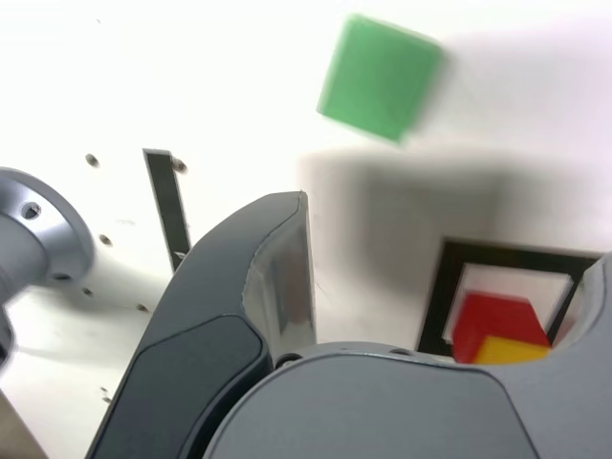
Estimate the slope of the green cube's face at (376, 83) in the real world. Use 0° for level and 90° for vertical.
1°

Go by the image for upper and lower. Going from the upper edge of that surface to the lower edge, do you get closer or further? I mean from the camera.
further

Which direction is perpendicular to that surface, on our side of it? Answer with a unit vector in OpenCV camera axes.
(-0.18, 0.51, -0.84)

